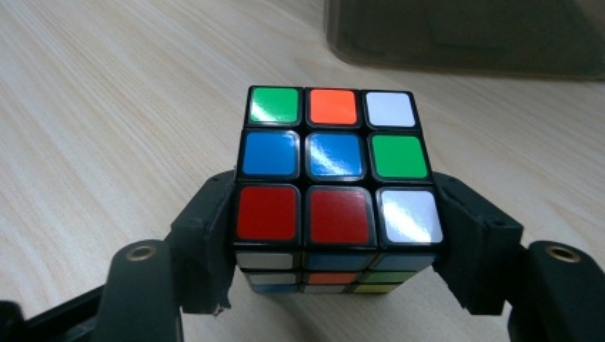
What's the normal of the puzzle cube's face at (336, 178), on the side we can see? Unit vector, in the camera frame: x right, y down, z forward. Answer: x=0.02, y=-0.52, z=-0.85
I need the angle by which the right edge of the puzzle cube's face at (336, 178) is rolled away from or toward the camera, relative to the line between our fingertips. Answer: away by 1°
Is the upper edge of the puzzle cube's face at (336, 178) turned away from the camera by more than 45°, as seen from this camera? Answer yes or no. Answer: no
